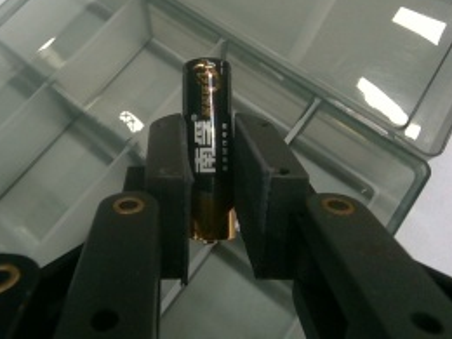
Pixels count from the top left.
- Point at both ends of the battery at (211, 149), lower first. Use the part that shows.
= (212, 242) and (210, 57)
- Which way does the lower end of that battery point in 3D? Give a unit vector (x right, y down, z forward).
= x=0.01, y=1.00, z=-0.02
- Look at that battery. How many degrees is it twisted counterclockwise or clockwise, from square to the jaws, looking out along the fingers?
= Counterclockwise by 1 deg
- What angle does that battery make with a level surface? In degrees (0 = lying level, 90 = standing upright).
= 14 deg
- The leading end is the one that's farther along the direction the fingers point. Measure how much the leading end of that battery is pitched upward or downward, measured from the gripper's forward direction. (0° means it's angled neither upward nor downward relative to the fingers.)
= Upward by 65 deg
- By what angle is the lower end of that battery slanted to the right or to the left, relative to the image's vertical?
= To the right by 1 deg
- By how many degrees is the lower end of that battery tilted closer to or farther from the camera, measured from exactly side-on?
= Closer to the camera by 4 deg
